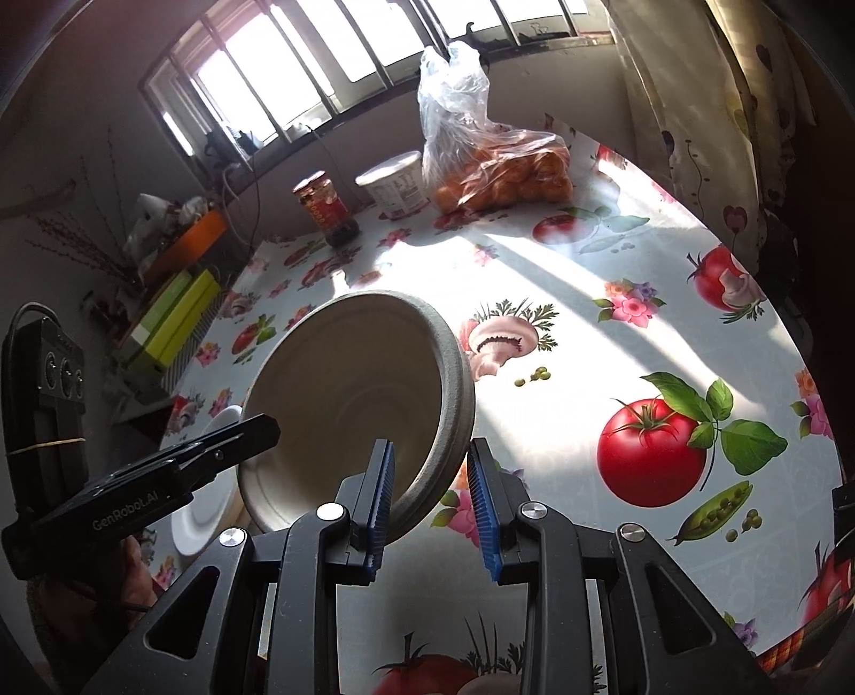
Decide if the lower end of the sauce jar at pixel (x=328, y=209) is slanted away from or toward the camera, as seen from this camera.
away

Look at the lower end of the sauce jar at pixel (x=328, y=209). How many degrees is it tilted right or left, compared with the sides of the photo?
right by 32 deg

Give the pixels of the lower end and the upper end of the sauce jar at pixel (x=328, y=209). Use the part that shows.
(x=348, y=242) and (x=307, y=177)

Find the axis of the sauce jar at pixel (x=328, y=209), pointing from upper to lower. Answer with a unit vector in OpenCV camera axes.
(0.38, 0.65, 0.65)

